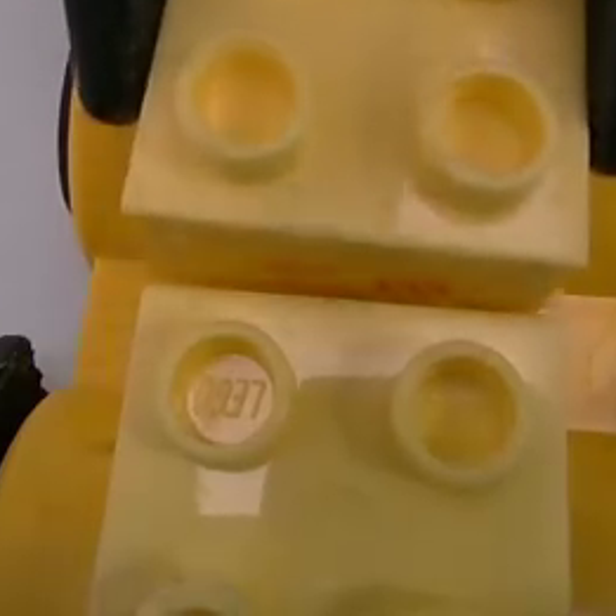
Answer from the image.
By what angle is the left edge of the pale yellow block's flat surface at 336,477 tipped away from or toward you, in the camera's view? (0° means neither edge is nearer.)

2° toward me

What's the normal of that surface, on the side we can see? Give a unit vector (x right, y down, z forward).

x=0.01, y=-0.21, z=-0.98

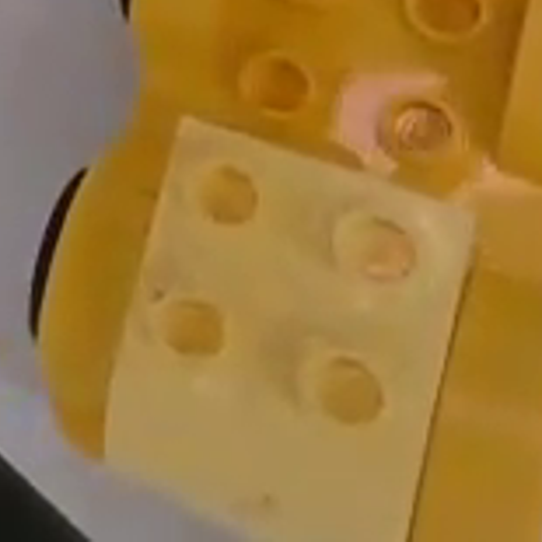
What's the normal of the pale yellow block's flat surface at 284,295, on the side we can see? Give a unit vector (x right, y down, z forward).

x=-0.07, y=-0.03, z=-1.00

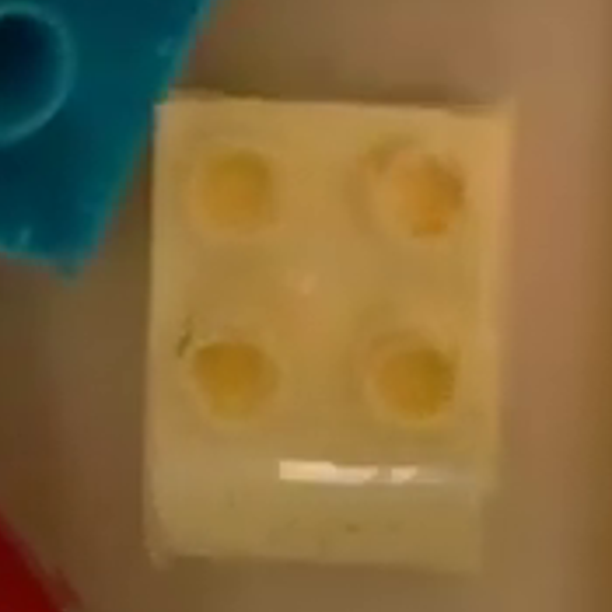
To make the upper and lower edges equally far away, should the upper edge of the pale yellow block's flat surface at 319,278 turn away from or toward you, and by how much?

turn it 7° away from me

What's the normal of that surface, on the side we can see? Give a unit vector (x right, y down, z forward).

x=-0.09, y=0.14, z=-0.98

